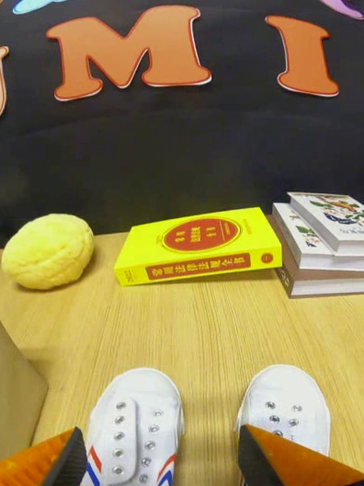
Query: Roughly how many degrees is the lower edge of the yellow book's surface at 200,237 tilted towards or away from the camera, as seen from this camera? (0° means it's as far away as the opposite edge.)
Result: towards the camera by 62 degrees
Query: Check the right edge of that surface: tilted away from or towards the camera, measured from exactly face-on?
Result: towards the camera
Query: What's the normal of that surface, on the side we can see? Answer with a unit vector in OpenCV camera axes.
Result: x=-0.21, y=-0.86, z=-0.46
